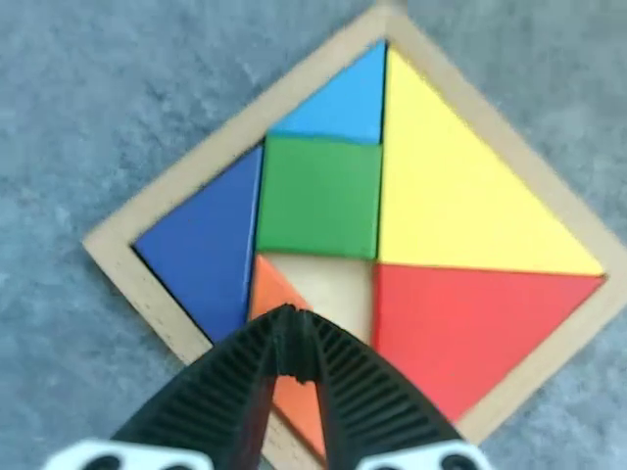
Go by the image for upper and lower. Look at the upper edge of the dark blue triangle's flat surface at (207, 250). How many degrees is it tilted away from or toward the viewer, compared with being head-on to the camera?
away by 2°

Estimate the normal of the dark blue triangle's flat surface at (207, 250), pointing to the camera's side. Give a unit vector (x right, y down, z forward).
x=0.06, y=-0.07, z=-1.00

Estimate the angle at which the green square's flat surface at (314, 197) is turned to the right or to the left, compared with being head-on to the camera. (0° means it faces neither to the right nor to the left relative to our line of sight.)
right by 2°

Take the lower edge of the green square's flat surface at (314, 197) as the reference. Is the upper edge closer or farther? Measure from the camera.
farther

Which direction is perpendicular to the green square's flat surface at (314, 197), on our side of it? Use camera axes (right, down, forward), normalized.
x=0.04, y=-0.10, z=-0.99

